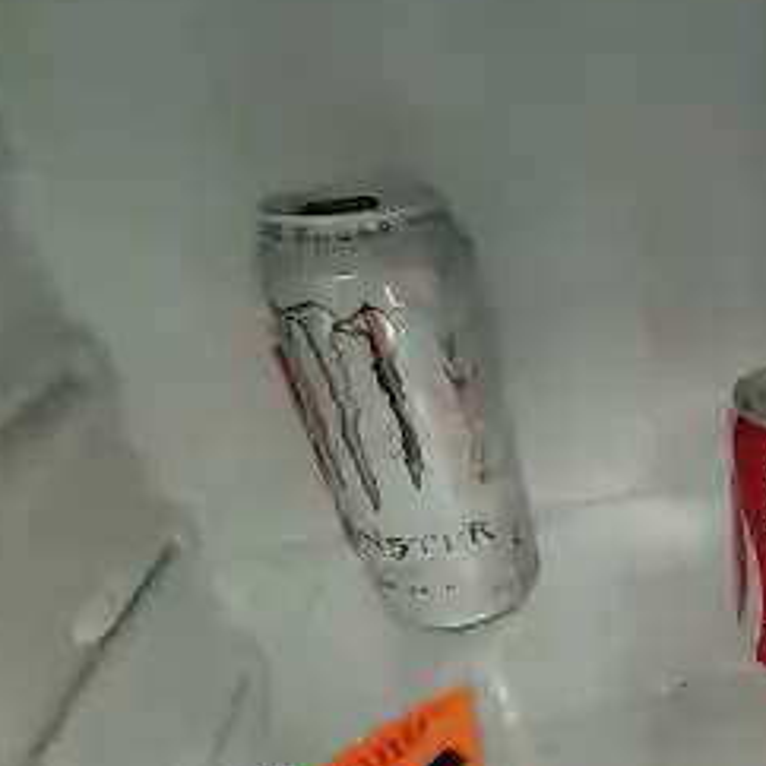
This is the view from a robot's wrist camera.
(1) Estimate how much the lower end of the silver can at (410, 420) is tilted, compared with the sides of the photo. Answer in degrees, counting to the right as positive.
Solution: 15
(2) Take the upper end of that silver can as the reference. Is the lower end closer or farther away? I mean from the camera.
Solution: Farther away.
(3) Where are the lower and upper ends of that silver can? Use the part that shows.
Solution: (465, 626) and (348, 186)
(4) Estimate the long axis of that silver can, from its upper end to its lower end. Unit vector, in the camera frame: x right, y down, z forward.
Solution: [0.20, 0.93, 0.32]
